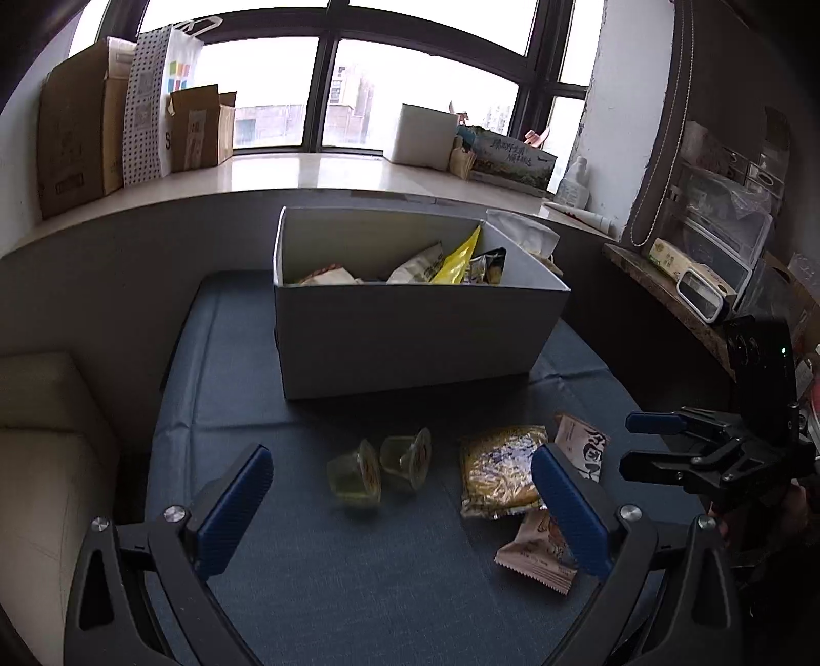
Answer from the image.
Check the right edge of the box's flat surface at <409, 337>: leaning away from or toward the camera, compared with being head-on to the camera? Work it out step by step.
Normal (right, down, forward): [0.31, 0.63, -0.72]
Result: Away.

